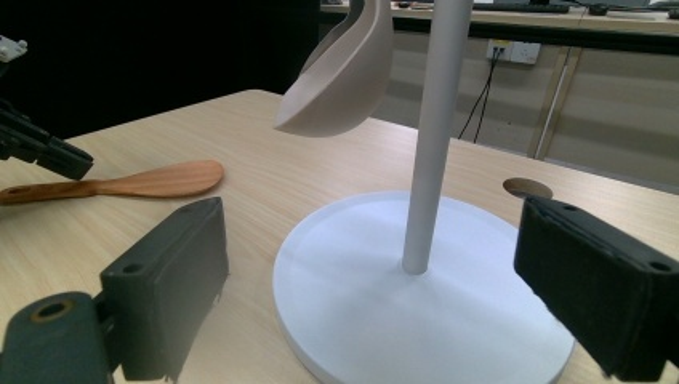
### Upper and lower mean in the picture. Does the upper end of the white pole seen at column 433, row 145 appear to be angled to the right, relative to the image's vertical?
yes

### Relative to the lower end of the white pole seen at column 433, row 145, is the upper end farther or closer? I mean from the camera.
closer

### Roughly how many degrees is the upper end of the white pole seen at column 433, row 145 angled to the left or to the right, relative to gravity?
to the right by 1 degree

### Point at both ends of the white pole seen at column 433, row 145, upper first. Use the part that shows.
column 455, row 0 and column 413, row 274

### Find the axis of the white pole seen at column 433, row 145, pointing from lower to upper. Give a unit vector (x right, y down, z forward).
(0.00, -0.86, -0.52)

